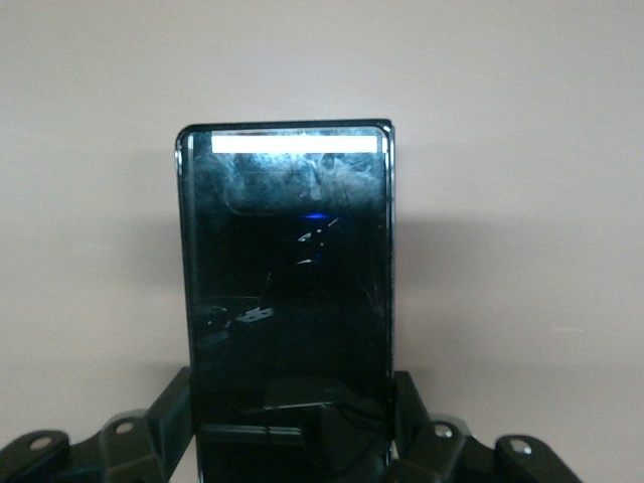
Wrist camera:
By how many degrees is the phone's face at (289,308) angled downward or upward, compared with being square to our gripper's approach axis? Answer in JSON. {"direction": "down", "degrees": 1}
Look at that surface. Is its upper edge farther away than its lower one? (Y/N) N
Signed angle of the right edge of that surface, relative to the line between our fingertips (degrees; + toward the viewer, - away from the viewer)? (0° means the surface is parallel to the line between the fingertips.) 3
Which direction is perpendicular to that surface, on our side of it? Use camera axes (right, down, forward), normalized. [-0.04, 0.13, -0.99]
